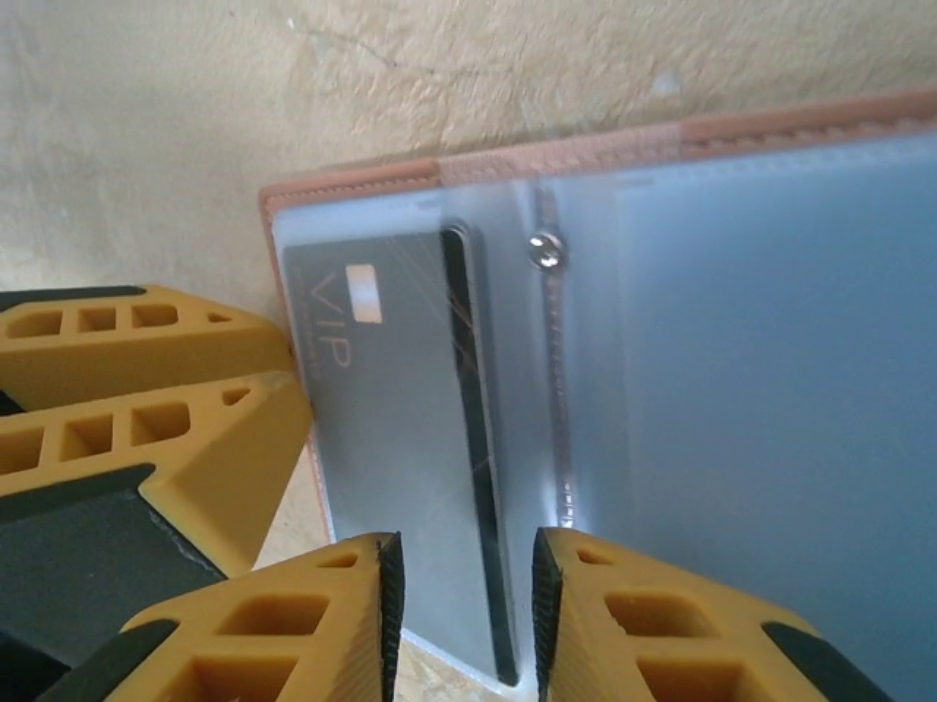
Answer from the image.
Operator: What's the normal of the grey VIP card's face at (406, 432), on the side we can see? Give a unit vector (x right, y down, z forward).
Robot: (-0.63, 0.28, -0.72)
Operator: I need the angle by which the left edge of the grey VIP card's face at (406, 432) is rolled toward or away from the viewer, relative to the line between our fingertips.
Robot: 39° away
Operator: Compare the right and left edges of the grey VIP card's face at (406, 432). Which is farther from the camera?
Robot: left
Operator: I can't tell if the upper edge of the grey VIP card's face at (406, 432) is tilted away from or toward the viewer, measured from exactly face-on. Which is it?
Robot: toward
